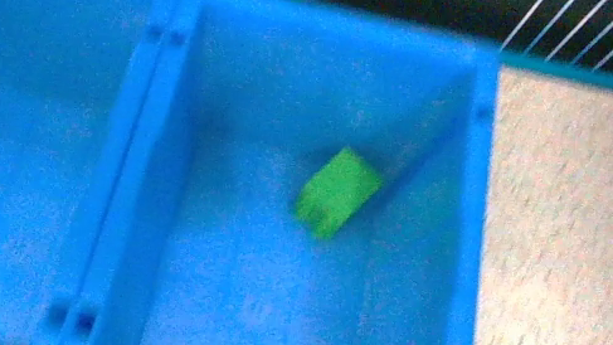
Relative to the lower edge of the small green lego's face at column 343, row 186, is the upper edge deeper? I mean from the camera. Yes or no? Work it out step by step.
Normal (right, down, forward): (0.21, -0.42, -0.88)
Result: Yes.
